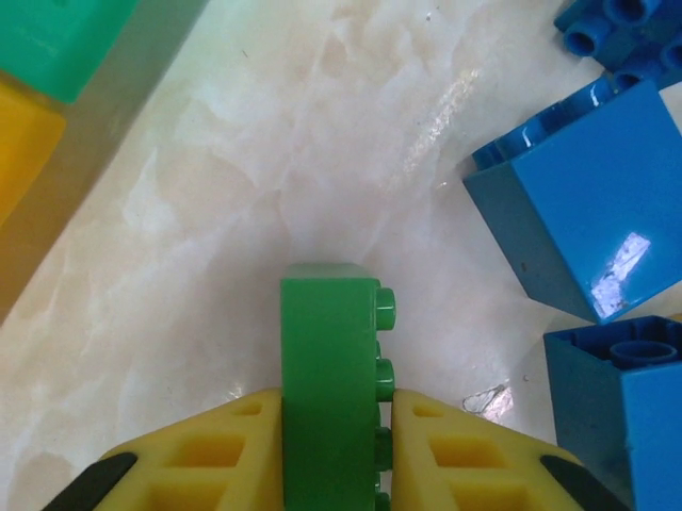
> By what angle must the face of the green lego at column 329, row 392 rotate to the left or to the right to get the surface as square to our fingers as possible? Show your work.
Normal (right, down, forward): x=-0.01, y=0.01, z=-1.00
Fingers: x=-0.01, y=-0.43, z=0.90
Result: Turn it 1 degree right
